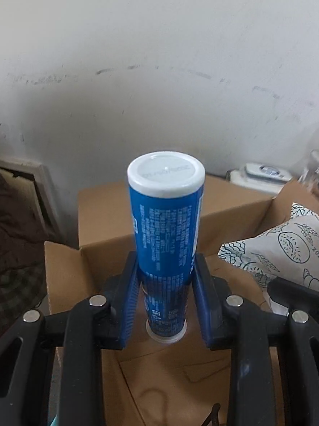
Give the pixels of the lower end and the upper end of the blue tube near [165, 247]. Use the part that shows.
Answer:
[164, 343] and [165, 151]
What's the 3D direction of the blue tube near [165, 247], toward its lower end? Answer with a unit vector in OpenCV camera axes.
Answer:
[0.01, 0.80, 0.60]
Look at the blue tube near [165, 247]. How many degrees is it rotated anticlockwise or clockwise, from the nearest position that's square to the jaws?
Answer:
Anticlockwise by 1 deg
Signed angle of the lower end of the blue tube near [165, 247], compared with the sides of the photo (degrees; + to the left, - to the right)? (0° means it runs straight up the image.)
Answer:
0
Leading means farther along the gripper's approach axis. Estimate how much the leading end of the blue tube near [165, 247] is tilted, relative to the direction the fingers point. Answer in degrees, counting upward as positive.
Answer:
-72
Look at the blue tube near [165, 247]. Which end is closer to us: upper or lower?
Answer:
The upper end
